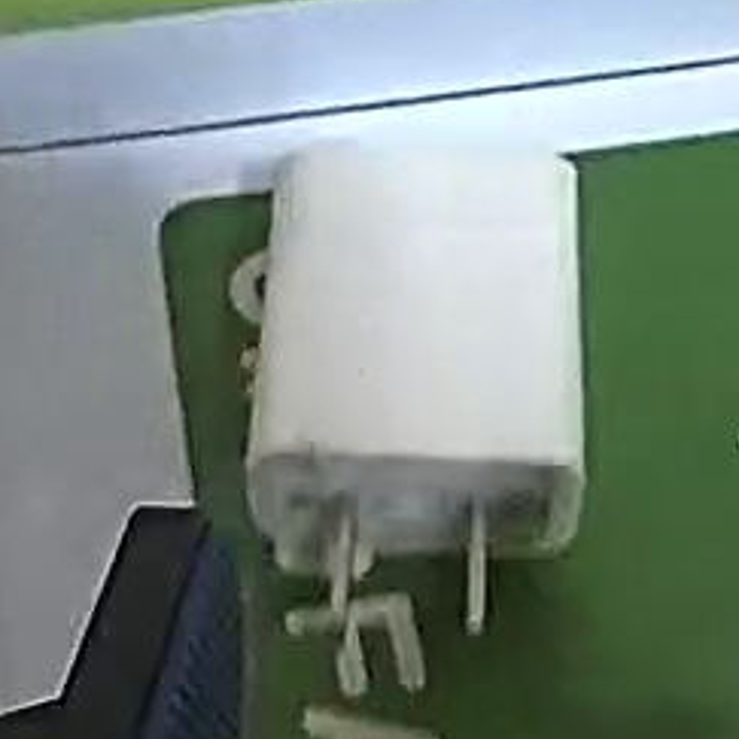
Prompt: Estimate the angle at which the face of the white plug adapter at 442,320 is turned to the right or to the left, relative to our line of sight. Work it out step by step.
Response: Normal (right, down, forward): (0.03, -0.55, -0.83)
Result: right by 4 deg

